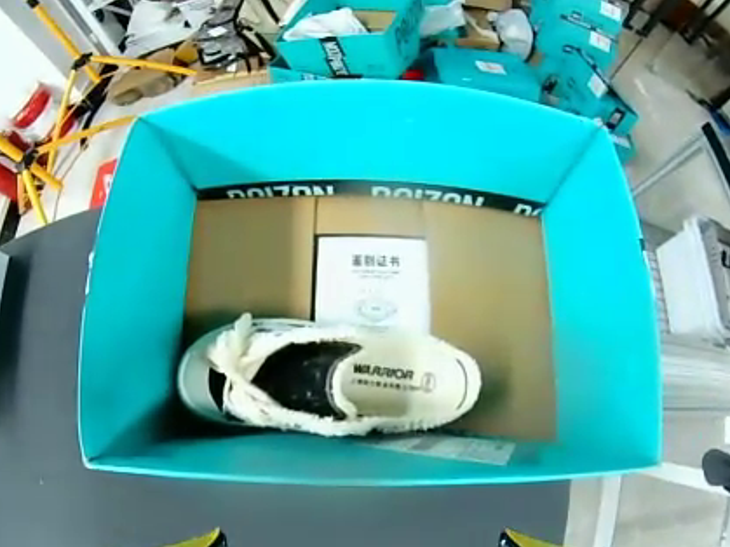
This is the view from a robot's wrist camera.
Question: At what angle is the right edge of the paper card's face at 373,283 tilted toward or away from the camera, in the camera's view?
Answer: 0°

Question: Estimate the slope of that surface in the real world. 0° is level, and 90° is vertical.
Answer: 1°

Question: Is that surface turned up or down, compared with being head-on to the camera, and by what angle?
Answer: up by 18°

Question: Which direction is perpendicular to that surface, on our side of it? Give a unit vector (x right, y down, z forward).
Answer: x=-0.02, y=-0.34, z=-0.94

